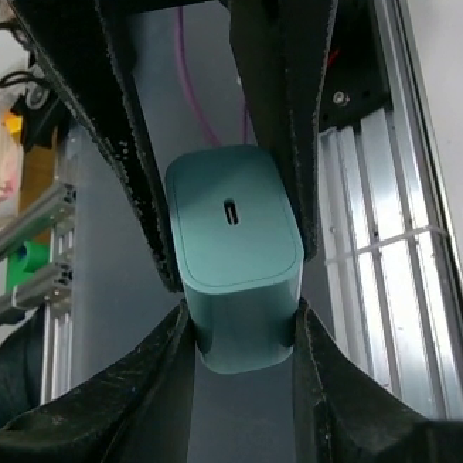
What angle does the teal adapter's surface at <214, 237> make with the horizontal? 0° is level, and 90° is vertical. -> 46°
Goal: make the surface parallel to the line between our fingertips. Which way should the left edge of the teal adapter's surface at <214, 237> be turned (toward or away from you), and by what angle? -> turn it toward me by 1°
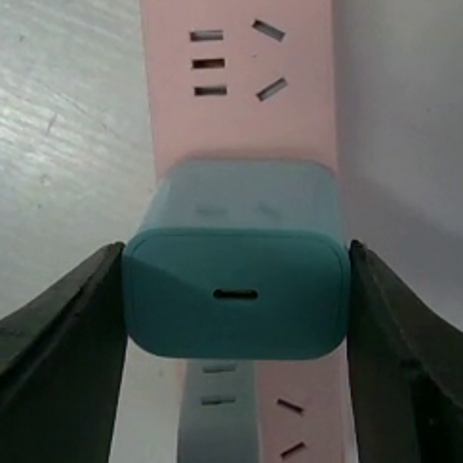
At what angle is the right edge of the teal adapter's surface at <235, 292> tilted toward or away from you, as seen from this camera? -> toward me by 6°
